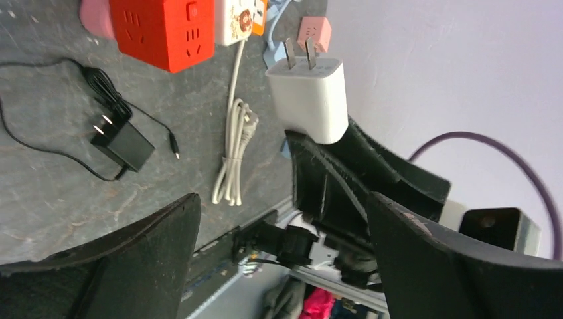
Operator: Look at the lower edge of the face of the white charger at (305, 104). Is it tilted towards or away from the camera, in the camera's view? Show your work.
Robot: Normal (right, down, forward): [-0.43, 0.61, -0.66]
Result: Away
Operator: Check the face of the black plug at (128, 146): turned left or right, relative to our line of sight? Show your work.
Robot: Normal (right, down, forward): [0.90, 0.21, -0.39]
Result: Right
